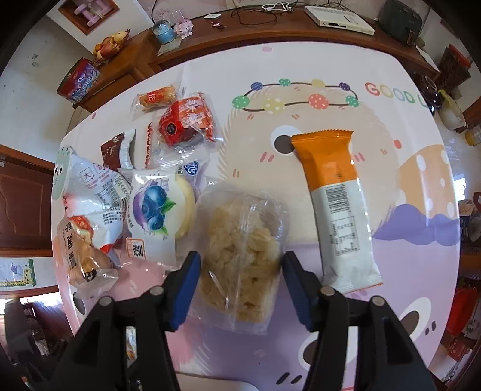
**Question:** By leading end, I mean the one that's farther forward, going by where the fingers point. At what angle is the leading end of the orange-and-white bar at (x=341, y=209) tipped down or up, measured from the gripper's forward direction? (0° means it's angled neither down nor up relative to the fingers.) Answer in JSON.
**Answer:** {"direction": "up", "degrees": 67}

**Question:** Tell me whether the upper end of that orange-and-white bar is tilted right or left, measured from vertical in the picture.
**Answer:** Left.

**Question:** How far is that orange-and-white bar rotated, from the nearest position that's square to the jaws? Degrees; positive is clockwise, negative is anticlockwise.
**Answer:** -9

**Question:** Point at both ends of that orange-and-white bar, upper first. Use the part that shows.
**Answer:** (x=319, y=128) and (x=349, y=292)

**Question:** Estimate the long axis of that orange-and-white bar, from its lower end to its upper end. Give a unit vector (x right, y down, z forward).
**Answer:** (-0.14, -0.97, 0.20)

